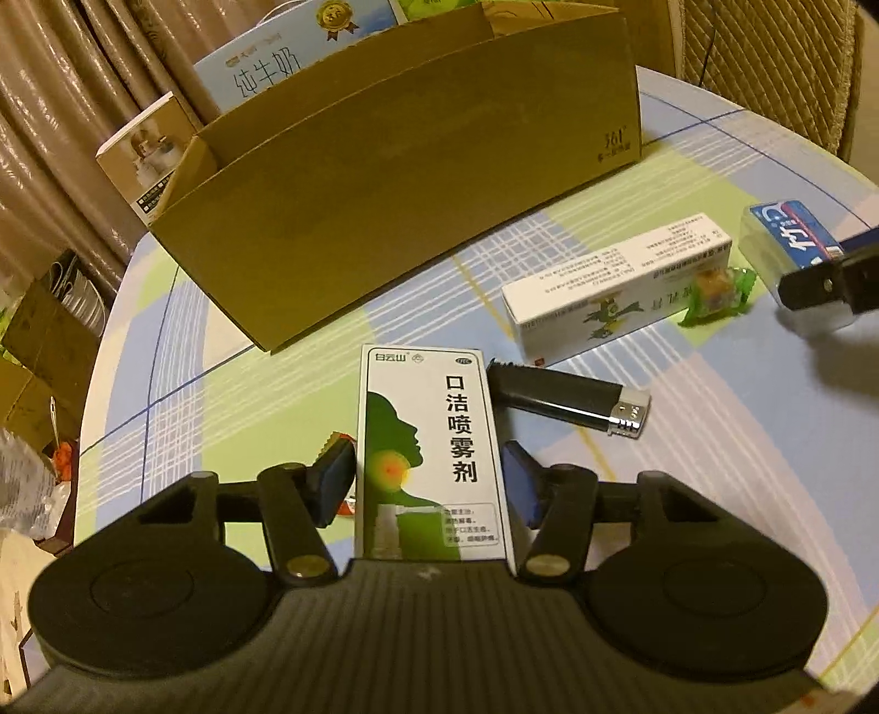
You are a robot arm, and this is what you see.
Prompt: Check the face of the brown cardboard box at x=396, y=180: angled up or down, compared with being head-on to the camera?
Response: Down.

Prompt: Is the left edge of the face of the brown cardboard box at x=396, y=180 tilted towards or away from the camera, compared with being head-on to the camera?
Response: Towards.

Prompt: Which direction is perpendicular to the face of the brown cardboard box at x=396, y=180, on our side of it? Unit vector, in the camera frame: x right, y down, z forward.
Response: (0.38, 0.69, -0.61)

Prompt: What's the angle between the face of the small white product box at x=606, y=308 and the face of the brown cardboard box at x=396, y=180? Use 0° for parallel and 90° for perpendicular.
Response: 13°.

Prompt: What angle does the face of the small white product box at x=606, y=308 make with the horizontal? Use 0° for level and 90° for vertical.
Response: 84°.

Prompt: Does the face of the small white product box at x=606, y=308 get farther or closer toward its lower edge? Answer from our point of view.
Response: Farther.

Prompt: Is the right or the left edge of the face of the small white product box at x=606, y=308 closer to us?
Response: Left.

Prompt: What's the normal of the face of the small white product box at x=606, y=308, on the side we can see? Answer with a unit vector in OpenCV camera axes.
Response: (0.18, 0.69, -0.70)

